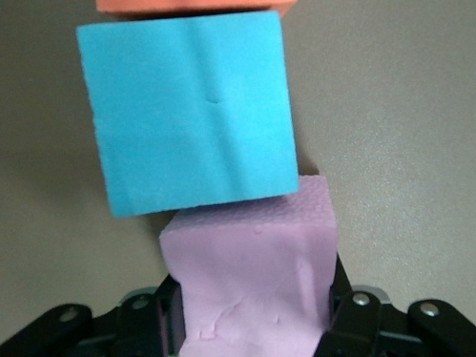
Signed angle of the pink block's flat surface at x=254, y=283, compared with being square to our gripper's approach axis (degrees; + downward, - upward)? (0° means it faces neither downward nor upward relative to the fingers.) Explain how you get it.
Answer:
Normal (right, down, forward): (-0.11, 0.30, -0.95)
Fingers: (0.12, -0.24, 0.96)
Result: 3
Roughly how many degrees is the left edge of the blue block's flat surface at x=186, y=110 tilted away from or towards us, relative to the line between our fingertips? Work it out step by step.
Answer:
Normal (right, down, forward): (-0.02, 0.26, -0.97)
Line between the fingertips: (0.99, -0.01, -0.12)
Result: 6 deg towards
